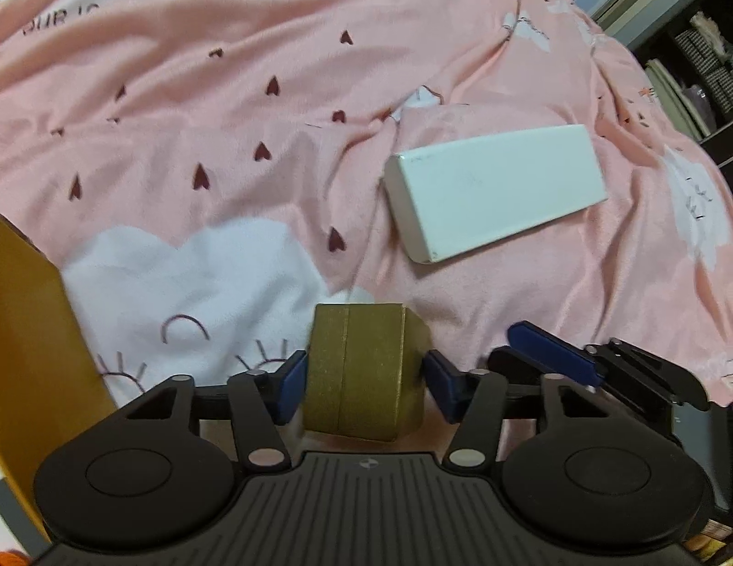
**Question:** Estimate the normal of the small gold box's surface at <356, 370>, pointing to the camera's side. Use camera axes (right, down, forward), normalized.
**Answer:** (-0.29, -0.31, -0.91)

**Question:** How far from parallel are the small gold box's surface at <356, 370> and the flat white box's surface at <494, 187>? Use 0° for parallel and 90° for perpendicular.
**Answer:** 31°

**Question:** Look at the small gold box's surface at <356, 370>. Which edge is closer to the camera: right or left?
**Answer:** right

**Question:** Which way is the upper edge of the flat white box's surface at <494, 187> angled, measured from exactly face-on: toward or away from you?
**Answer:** away

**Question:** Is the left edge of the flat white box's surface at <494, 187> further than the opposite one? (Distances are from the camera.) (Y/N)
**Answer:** N

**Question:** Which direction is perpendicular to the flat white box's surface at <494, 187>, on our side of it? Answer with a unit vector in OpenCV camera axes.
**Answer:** (0.19, -0.09, -0.98)

